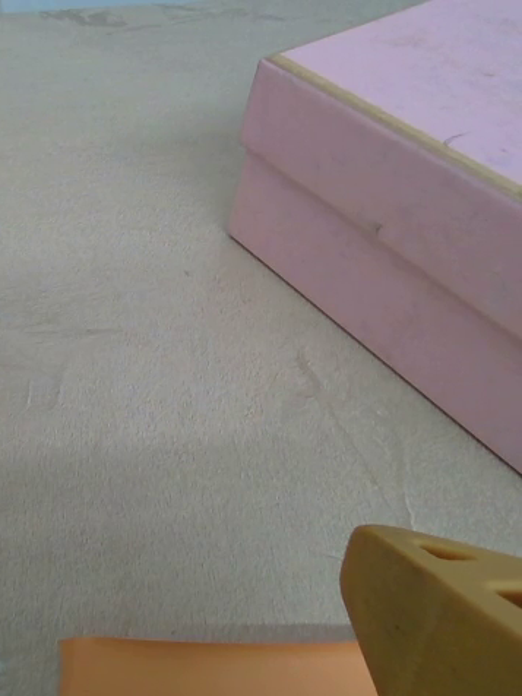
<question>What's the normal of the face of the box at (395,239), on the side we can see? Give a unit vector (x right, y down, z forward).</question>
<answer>(-0.71, 0.46, -0.53)</answer>
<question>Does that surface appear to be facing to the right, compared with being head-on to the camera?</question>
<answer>no</answer>
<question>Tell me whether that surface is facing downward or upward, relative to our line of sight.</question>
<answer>down</answer>
